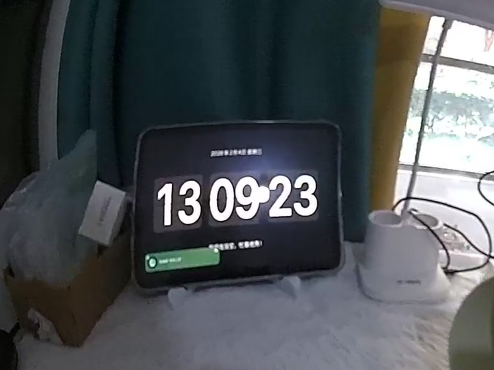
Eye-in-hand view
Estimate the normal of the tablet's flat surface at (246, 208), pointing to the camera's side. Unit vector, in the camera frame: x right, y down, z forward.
x=-0.01, y=-0.24, z=-0.97
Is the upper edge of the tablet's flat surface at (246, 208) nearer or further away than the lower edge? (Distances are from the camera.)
further away
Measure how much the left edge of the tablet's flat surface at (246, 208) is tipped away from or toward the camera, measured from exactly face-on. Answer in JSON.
{"direction": "away", "degrees": 1}
